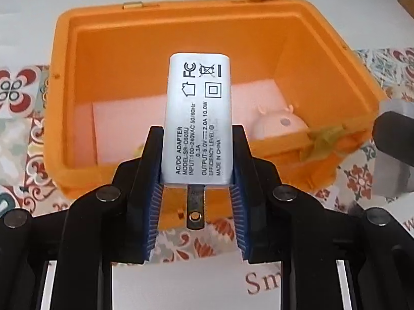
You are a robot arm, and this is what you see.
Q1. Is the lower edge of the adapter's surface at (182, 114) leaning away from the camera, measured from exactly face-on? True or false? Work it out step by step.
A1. Normal (right, down, forward): x=0.06, y=-0.21, z=-0.98
Result: false

